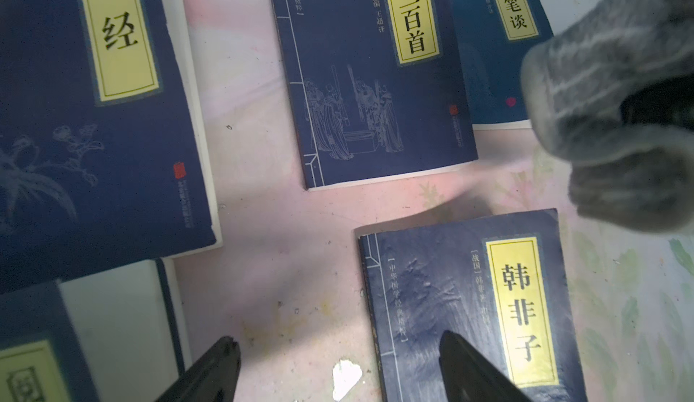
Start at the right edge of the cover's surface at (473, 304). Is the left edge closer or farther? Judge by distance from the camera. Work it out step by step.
Normal (right, down, forward): (0.07, -0.08, -0.99)
Result: Closer.

